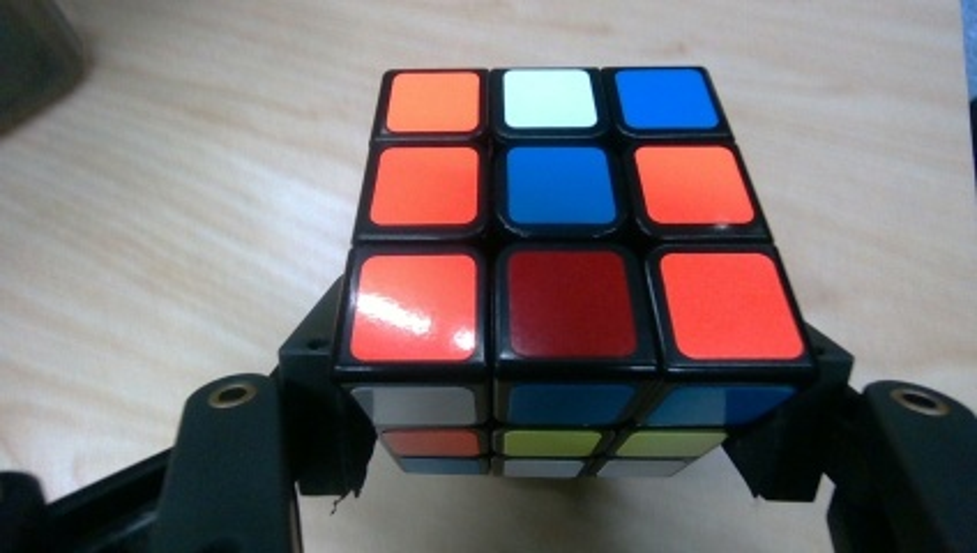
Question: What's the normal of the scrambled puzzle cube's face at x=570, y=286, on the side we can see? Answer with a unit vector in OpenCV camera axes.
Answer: x=-0.02, y=-0.49, z=-0.87

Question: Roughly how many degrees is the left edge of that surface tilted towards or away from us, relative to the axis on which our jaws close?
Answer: 2 deg away

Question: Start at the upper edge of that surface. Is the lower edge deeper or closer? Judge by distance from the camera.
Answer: closer

